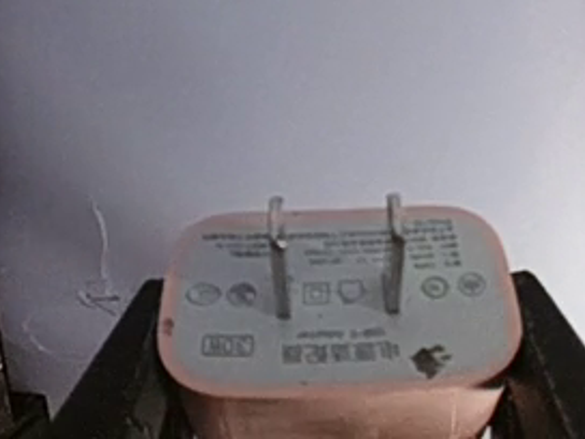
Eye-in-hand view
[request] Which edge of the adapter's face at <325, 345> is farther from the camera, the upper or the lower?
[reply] the upper edge
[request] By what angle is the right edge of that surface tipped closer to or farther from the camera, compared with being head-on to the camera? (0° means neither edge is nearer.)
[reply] closer to the camera by 1 degree
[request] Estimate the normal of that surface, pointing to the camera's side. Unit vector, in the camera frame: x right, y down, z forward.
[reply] x=-0.05, y=-0.47, z=-0.88
